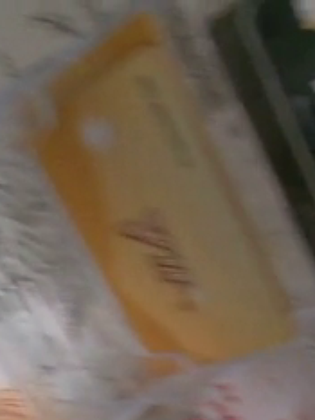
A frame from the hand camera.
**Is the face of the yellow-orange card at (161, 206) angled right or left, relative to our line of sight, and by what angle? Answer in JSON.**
{"direction": "left", "degrees": 23}

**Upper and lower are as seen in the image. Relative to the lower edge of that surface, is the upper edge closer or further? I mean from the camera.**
Closer.

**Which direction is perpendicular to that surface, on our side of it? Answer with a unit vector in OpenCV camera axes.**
(-0.37, 0.29, -0.88)

